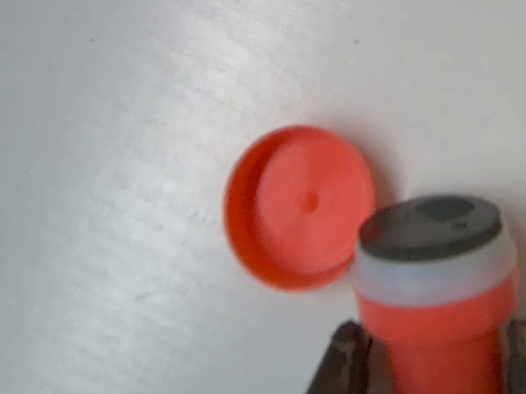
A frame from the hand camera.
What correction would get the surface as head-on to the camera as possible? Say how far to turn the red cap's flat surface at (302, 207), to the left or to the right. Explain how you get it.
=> Normal (right, down, forward): x=-0.32, y=0.15, z=-0.94
Result: Turn it 15° to the right.
